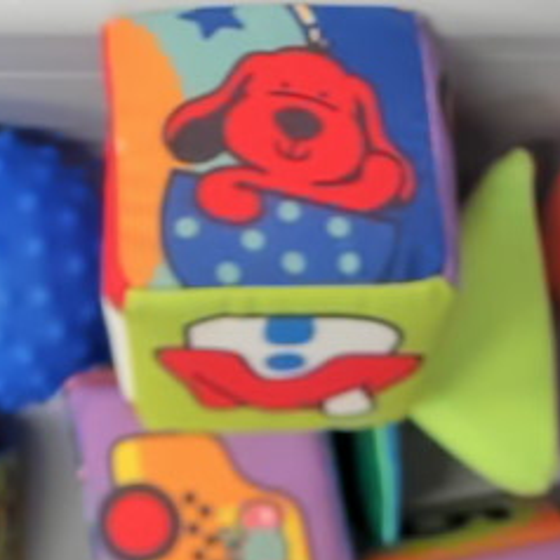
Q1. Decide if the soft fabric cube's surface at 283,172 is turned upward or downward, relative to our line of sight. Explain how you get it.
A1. Normal (right, down, forward): [0.06, -0.44, -0.89]
Result: upward

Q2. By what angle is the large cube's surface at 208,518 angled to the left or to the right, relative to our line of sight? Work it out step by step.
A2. Normal (right, down, forward): [0.01, 0.03, -1.00]
Result: 3° to the left

